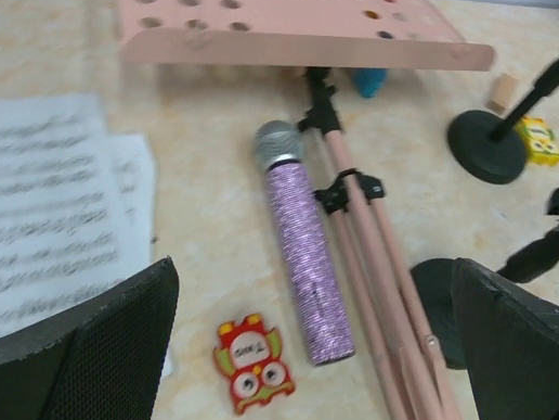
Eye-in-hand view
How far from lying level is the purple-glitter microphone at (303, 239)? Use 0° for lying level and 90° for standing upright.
2 degrees
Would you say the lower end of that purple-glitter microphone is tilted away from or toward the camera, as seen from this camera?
toward
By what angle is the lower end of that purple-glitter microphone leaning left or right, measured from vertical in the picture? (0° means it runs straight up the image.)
15 degrees right
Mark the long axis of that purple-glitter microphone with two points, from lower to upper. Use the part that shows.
(336, 360) and (270, 121)
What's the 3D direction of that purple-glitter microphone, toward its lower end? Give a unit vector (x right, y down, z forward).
(0.23, 0.87, -0.43)
